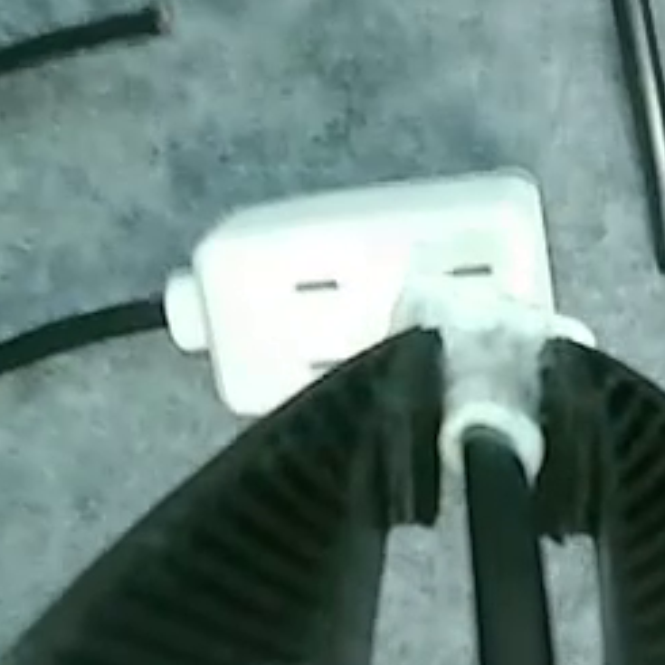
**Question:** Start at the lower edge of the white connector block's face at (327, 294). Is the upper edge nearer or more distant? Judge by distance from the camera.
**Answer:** nearer

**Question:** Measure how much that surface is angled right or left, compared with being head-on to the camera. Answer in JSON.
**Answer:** {"direction": "left", "degrees": 17}

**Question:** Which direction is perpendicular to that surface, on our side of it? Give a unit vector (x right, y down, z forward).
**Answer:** [-0.27, 0.36, -0.89]

